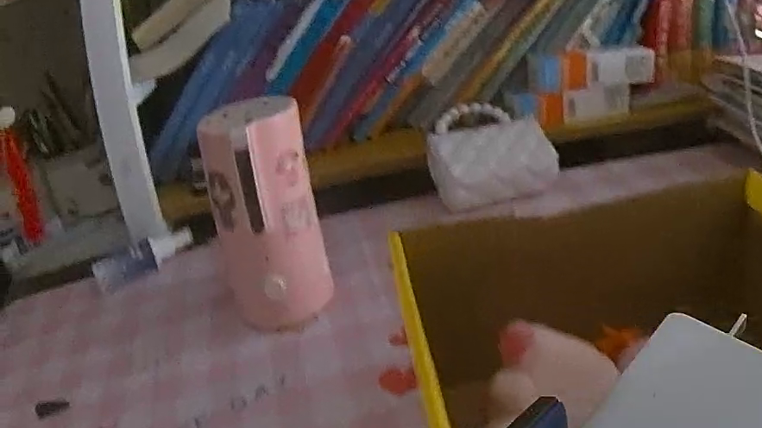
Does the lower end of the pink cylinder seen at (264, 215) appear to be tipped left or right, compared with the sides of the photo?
right
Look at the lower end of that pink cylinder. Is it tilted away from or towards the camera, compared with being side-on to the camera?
away
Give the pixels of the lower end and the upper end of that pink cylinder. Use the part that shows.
(291, 329) and (246, 100)
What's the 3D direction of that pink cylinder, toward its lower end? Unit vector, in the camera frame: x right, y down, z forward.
[0.13, 0.91, 0.40]
